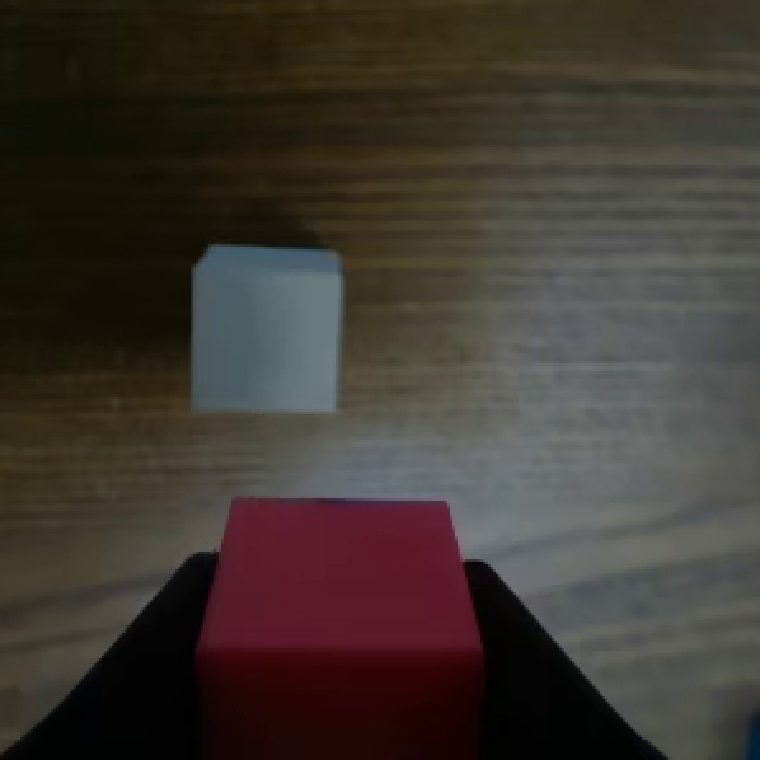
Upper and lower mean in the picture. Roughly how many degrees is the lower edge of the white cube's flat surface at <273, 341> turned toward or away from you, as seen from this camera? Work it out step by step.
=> Normal (right, down, forward): (0.09, 0.16, -0.98)
Result: Away by 7 degrees
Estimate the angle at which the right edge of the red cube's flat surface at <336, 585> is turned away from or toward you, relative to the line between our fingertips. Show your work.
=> Normal (right, down, forward): (0.07, -0.89, -0.45)
Line between the fingertips: (1.00, 0.02, 0.00)
Result: Away by 3 degrees
